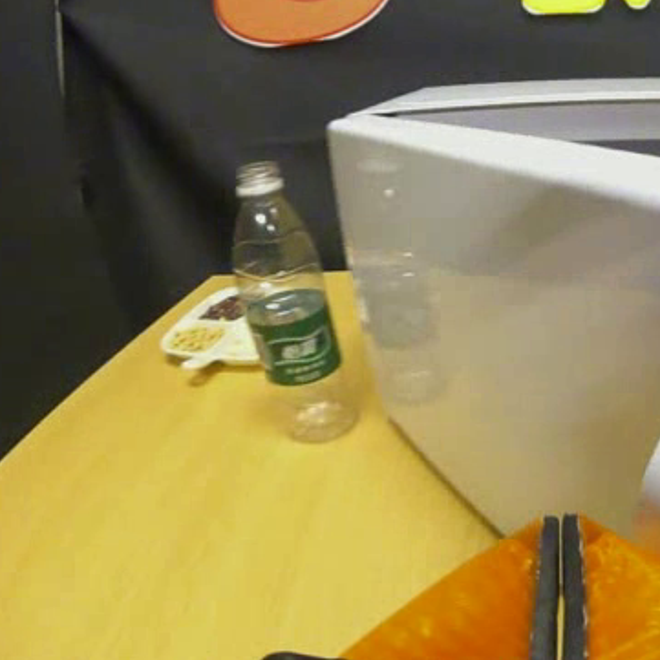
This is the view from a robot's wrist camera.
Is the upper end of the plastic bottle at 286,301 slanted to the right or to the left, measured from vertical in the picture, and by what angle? to the left by 14 degrees
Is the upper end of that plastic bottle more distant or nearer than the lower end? nearer
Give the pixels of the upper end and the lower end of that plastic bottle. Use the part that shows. 257,161 and 328,439
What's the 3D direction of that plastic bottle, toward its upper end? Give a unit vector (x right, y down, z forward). (-0.21, -0.93, -0.30)
